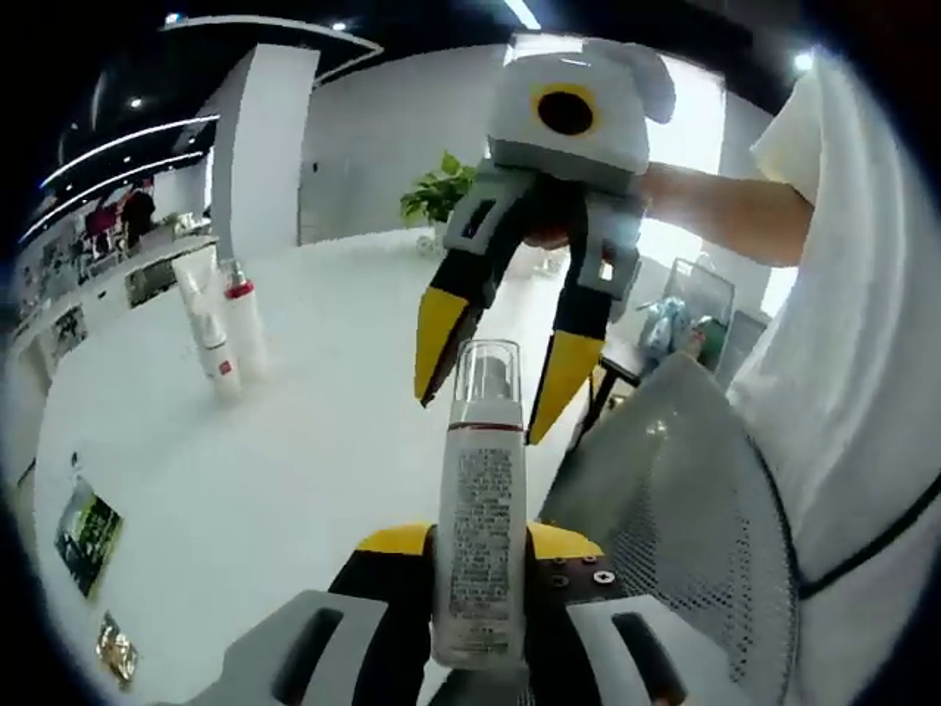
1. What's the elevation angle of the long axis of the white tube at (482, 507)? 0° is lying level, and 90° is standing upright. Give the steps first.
Ends: lower (477, 669); upper (487, 341)
Axis, upper to lower (right, down, forward): x=-0.05, y=0.78, z=-0.62
Up: x=0.15, y=-0.86, z=-0.48
Result: 23 degrees
